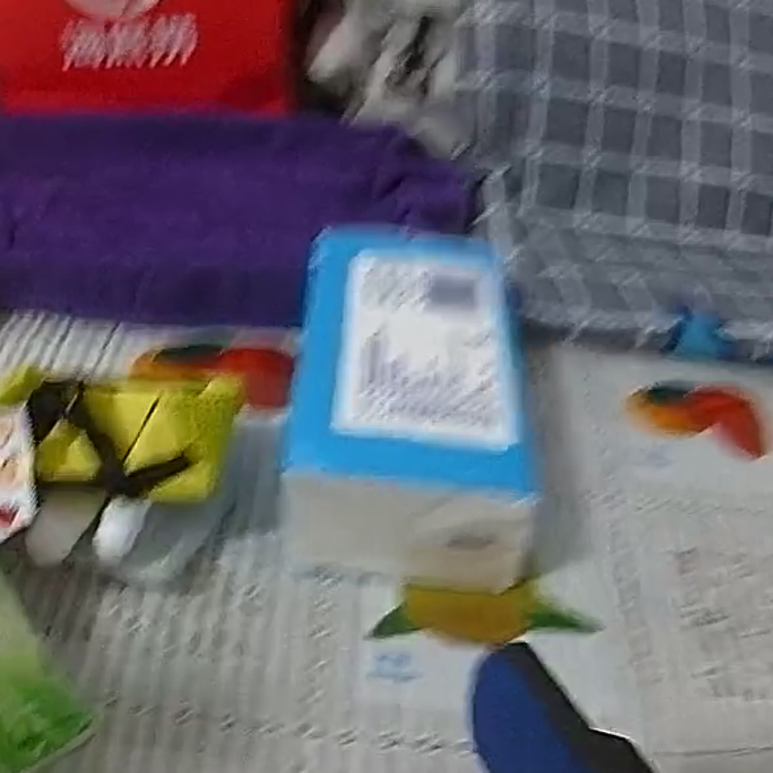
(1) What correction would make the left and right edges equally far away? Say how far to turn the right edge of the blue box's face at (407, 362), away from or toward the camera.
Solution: Turn it 7 deg toward the camera.
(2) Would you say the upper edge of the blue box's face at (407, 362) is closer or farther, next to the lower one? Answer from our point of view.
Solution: Farther.
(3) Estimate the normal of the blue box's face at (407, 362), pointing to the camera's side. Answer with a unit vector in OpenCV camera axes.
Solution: (0.06, -0.73, -0.68)
